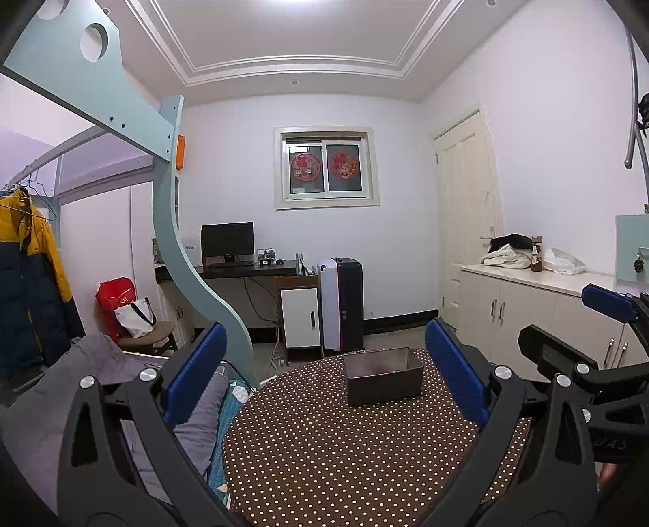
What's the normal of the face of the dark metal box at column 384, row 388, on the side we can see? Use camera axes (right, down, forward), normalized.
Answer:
[0.05, 0.14, -0.99]
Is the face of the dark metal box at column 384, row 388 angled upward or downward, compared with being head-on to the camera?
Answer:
Downward
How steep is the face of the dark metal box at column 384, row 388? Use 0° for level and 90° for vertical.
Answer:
89°
